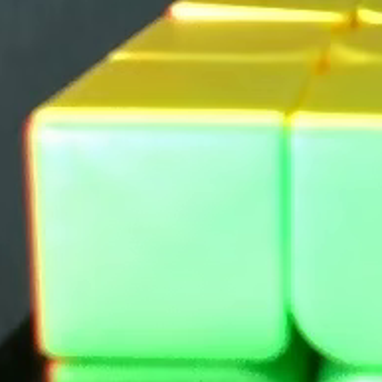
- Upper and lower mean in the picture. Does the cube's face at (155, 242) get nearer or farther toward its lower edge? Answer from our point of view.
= farther
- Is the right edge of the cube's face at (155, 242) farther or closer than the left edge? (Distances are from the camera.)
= closer
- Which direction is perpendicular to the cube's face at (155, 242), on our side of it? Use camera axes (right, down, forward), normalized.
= x=-0.18, y=0.32, z=-0.93
